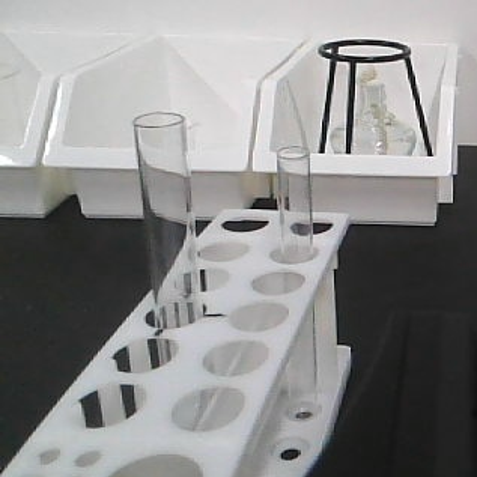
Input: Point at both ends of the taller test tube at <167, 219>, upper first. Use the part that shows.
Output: <154, 112> and <180, 326>
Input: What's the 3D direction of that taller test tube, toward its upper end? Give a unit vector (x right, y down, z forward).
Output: (-0.08, -0.88, -0.47)
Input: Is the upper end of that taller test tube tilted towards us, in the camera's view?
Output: yes
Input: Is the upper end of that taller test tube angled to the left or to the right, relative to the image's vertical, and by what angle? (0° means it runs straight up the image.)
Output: to the left by 7 degrees
